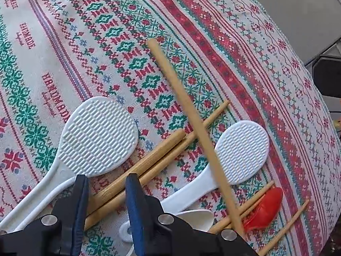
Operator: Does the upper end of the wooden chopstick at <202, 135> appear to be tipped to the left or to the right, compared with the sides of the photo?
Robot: to the left
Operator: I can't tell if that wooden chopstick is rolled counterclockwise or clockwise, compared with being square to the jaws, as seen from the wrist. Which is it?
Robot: counterclockwise
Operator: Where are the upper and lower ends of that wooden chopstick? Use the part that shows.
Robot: <148, 39> and <241, 238>
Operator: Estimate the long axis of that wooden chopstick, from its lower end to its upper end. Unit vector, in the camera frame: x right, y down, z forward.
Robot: [-0.44, -0.89, 0.09]
